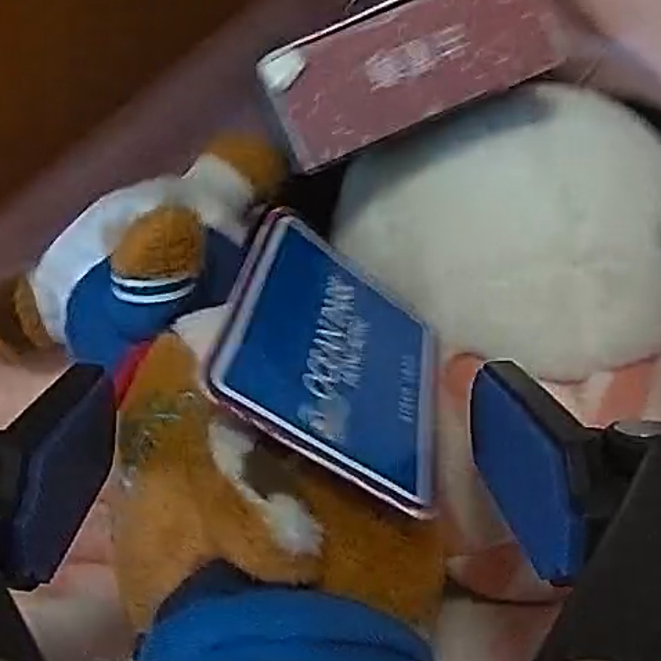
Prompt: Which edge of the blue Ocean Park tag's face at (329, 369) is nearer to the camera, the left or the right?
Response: the left edge

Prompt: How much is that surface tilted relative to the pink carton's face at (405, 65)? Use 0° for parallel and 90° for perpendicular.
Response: 63 deg

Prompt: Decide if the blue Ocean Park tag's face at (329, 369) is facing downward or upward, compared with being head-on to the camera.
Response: upward

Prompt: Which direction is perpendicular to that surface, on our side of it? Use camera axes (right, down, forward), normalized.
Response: (0.54, -0.66, -0.52)

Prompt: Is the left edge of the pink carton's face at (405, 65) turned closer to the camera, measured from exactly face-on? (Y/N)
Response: Y

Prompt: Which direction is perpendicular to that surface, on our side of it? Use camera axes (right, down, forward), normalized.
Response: (0.13, 0.18, -0.97)

